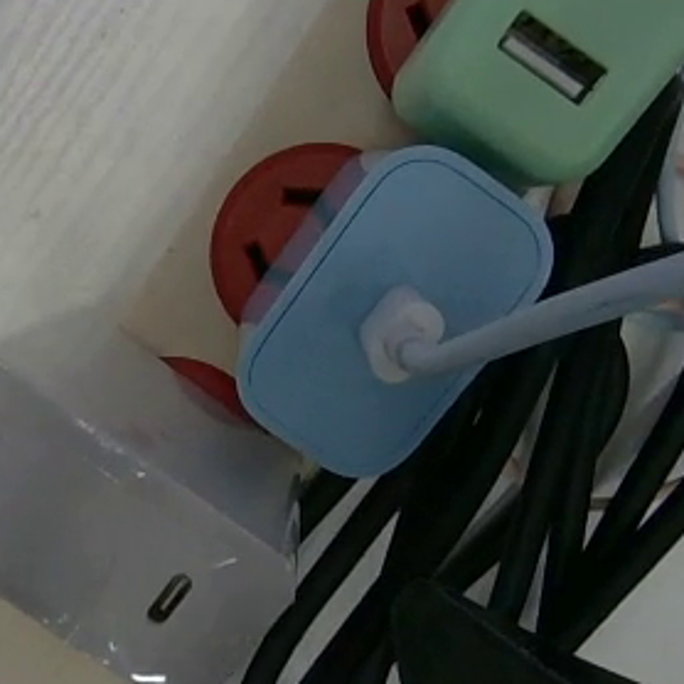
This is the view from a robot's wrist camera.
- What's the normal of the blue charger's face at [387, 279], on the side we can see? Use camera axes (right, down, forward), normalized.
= x=0.10, y=0.18, z=-0.98
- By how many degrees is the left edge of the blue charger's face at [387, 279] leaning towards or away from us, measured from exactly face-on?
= Towards by 8°
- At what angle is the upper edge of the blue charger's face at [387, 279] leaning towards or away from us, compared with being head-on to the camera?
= Towards by 7°
